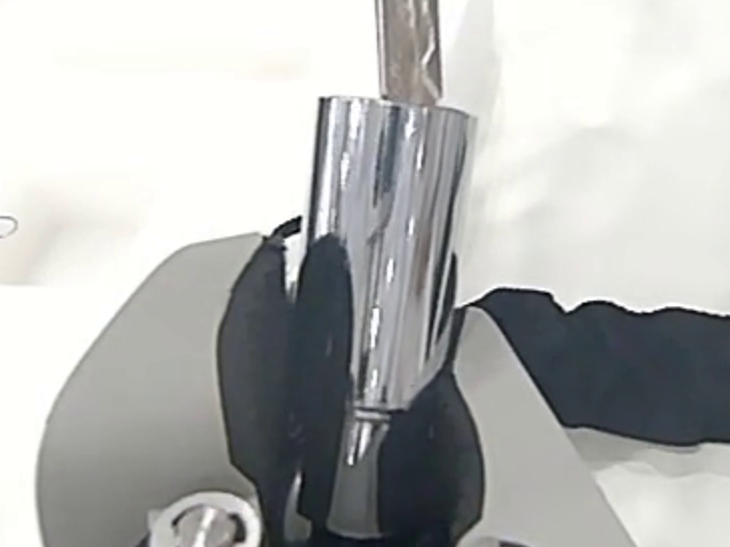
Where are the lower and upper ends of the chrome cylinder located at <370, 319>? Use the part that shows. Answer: <349, 537> and <390, 100>
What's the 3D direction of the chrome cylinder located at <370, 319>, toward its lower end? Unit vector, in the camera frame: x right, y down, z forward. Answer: (-0.09, 1.00, 0.03)
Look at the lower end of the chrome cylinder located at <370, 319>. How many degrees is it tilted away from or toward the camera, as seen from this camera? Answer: Away by 5 degrees
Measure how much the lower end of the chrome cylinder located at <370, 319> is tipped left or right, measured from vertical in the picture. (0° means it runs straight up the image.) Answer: Left by 5 degrees
